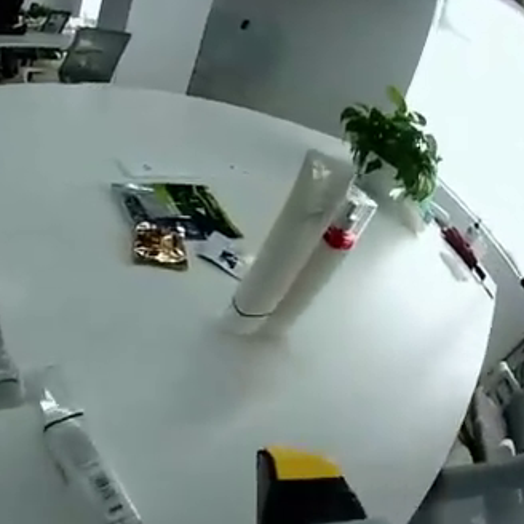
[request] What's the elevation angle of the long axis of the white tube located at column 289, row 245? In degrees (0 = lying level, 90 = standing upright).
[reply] 89 degrees
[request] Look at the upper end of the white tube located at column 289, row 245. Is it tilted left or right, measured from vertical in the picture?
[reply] right
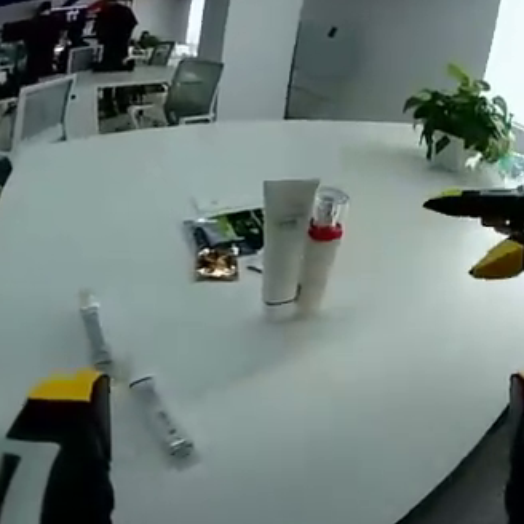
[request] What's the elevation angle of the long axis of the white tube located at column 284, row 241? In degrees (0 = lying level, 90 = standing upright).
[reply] 87 degrees
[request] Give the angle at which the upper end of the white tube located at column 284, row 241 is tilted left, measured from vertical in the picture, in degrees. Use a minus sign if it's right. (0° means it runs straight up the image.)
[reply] -6
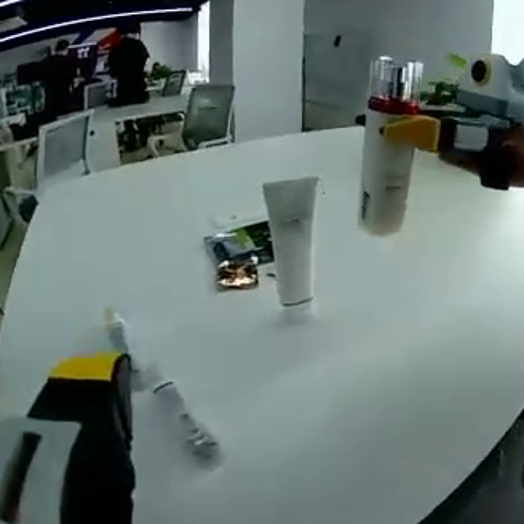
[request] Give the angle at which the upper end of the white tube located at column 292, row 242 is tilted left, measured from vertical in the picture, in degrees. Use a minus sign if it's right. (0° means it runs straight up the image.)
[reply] 3
